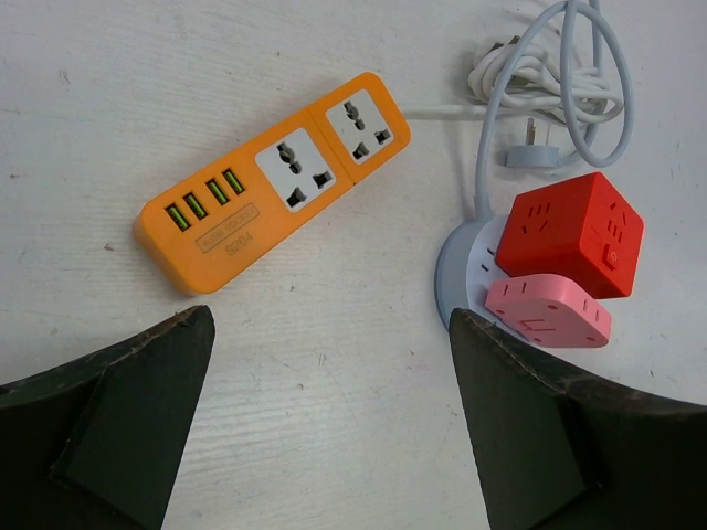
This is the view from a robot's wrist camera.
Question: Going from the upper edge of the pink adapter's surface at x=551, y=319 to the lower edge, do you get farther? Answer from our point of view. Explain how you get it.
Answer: Normal (right, down, forward): (-0.37, 0.84, -0.41)
Result: yes

